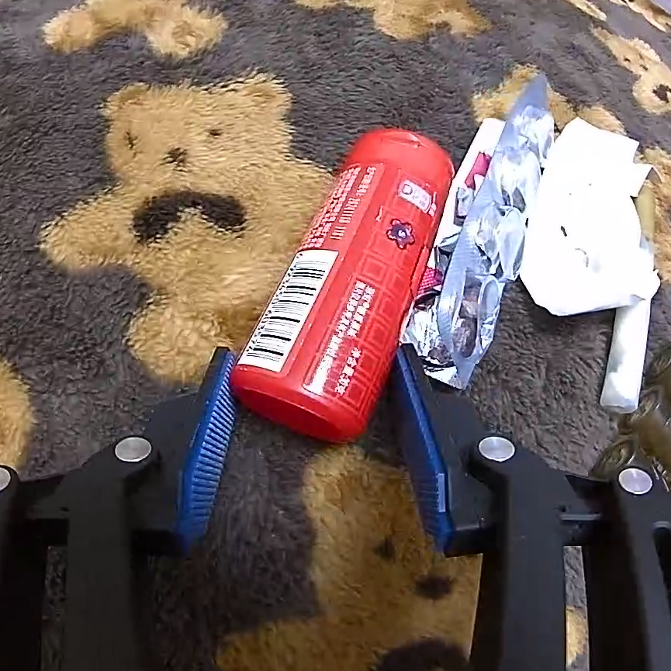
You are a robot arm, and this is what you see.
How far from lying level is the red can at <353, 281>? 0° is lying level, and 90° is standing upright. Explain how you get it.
Ends: upper <409, 130>; lower <293, 431>
Axis, lower to upper (right, down, forward): x=0.34, y=-0.86, z=0.38
Up: x=0.15, y=-0.37, z=-0.92
Result: 2°
